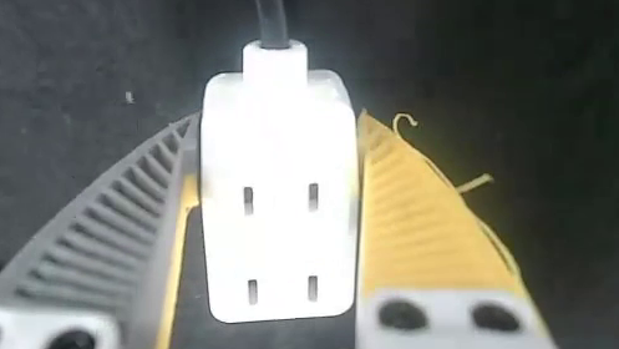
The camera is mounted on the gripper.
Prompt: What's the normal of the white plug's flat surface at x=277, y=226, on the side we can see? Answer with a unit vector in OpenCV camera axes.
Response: x=0.05, y=0.47, z=-0.88

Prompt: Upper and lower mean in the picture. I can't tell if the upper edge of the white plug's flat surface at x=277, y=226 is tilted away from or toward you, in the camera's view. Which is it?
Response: toward

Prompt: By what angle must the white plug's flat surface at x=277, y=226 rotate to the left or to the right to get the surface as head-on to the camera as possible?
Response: 0 degrees

